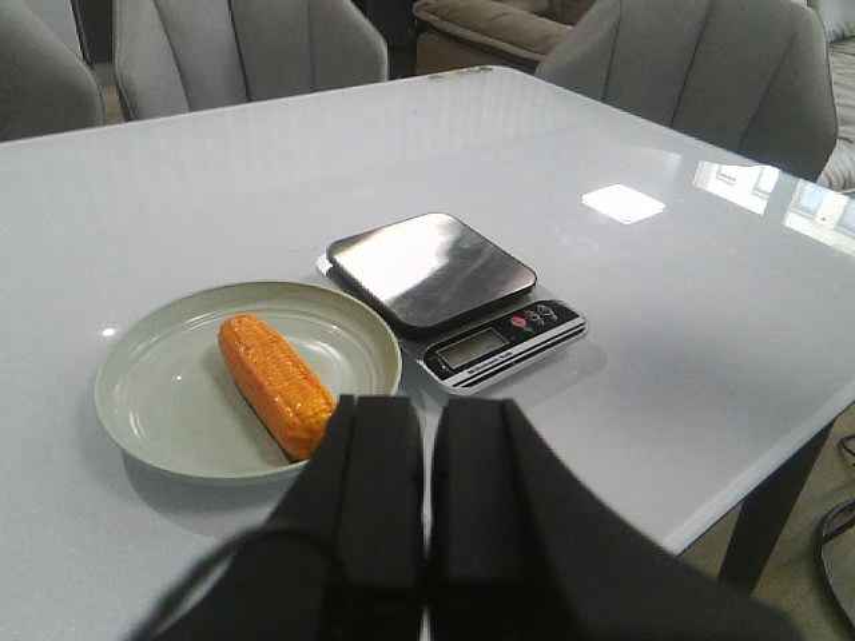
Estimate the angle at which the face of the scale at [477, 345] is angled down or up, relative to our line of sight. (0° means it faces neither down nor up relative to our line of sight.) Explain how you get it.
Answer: Normal (right, down, forward): x=0.13, y=-0.74, z=-0.66
Result: Up by 46 deg
